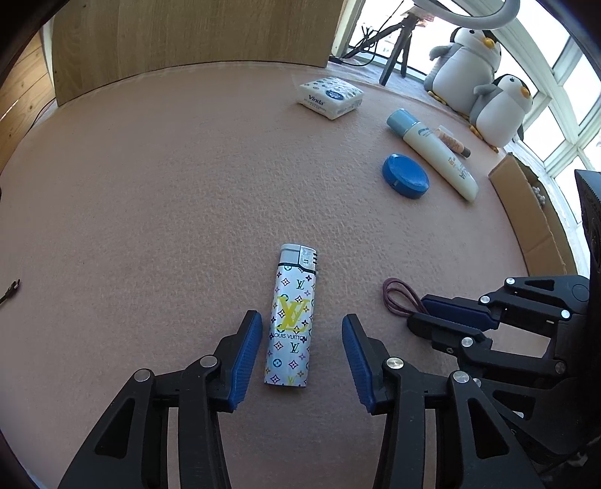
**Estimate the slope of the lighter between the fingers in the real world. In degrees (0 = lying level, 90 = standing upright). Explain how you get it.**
Ends: upper (298,244); lower (285,386)
Axis, lower to upper (right, down, forward): [0.08, -0.87, 0.49]
Up: [0.20, -0.45, -0.87]
Result: 1°

